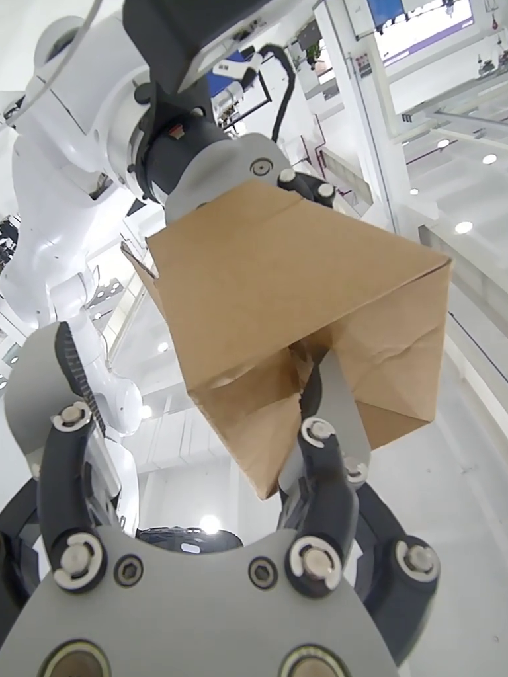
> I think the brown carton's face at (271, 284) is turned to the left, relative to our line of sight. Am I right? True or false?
True
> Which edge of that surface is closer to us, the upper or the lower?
Lower
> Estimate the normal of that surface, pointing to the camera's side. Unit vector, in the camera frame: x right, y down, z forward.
[-0.23, -0.65, -0.72]
